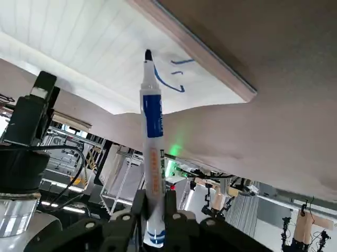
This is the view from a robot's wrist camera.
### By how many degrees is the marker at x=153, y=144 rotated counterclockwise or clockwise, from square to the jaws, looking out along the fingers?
counterclockwise by 2°

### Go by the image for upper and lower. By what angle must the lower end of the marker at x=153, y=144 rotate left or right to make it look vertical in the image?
turn it left by 3°

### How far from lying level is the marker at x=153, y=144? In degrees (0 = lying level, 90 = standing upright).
58°

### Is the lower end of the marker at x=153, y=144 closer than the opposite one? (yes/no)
no

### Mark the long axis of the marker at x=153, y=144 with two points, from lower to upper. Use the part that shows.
x=158, y=245 and x=148, y=49

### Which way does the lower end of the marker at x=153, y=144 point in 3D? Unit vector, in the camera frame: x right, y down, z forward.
x=0.04, y=0.98, z=0.17

